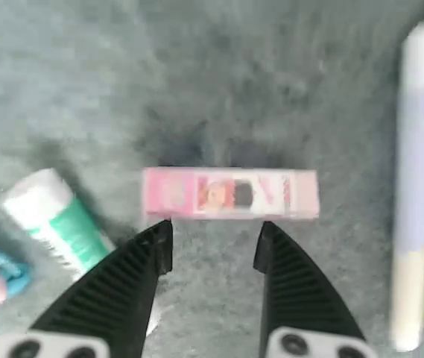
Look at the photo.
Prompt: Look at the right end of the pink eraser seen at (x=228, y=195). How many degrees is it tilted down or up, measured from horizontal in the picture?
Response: 0°.

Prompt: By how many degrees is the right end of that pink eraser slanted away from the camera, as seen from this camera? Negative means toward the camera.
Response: 11

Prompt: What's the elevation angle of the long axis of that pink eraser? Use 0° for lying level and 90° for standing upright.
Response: 7°.

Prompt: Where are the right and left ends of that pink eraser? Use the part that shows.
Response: (x=318, y=195) and (x=142, y=195)

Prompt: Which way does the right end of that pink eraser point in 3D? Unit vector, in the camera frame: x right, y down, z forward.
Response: (0.99, 0.01, 0.14)

